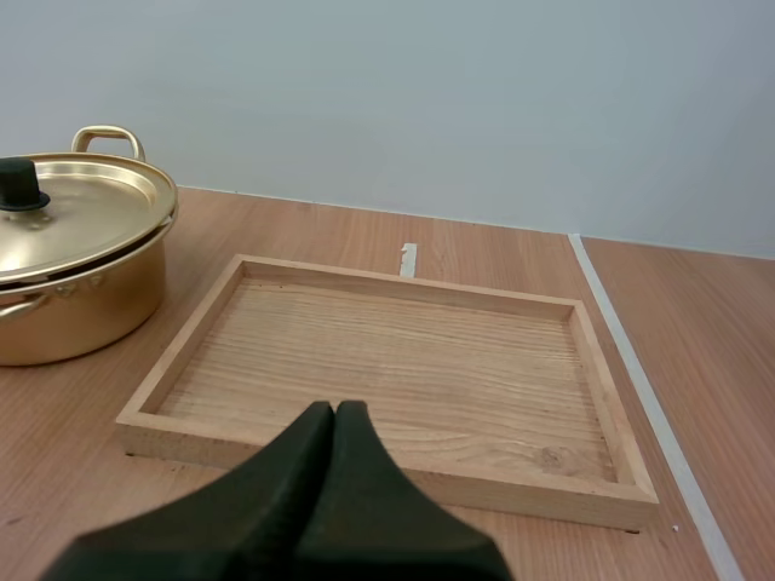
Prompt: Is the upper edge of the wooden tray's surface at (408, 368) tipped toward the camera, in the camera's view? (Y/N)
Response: N

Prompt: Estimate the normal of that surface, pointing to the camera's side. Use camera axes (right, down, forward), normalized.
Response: [0.08, -0.80, -0.59]

